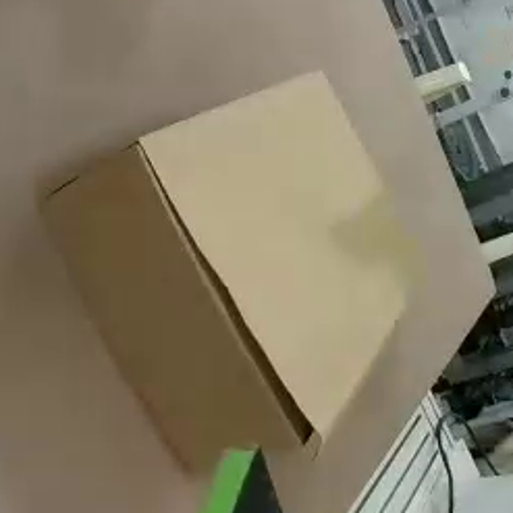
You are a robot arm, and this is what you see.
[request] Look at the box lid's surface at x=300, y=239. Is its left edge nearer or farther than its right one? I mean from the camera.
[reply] nearer
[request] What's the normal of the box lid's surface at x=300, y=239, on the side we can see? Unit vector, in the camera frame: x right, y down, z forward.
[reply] [0.78, -0.32, -0.54]
